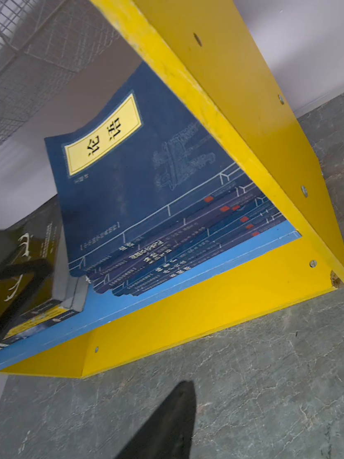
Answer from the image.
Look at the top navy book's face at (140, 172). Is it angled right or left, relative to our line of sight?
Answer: Left.
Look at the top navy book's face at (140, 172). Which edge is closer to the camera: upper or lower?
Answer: Lower.
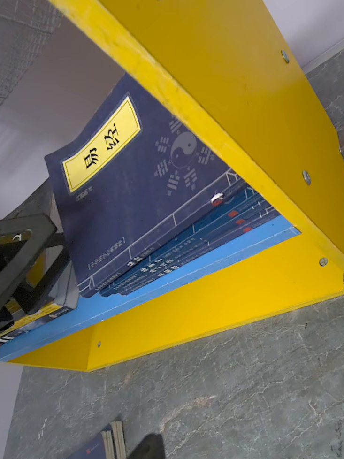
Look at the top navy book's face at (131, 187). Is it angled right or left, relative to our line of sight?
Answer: Left.
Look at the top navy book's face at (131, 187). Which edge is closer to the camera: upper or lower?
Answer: Lower.
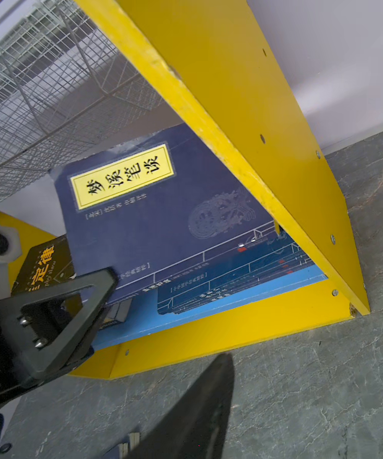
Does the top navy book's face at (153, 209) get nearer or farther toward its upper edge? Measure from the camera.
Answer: Farther.
